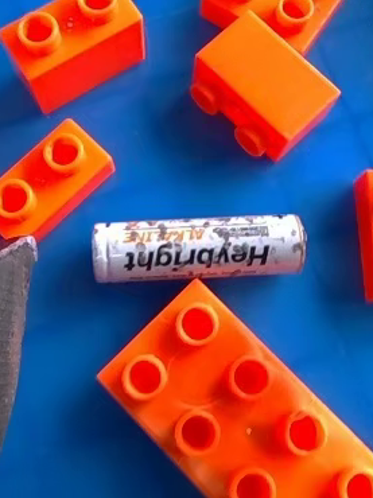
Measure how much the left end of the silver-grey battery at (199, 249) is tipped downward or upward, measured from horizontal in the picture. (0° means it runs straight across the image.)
downward by 3 degrees

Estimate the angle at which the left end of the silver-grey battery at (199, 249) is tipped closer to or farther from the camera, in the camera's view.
closer to the camera by 7 degrees

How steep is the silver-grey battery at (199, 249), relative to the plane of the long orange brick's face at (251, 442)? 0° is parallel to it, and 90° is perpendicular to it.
1 degree

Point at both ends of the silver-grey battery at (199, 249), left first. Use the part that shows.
(92, 254) and (307, 243)

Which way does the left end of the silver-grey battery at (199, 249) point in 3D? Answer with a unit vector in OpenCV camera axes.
[-0.99, 0.05, -0.10]

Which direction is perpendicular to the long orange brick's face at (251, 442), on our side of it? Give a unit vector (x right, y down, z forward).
[0.07, -0.22, -0.97]

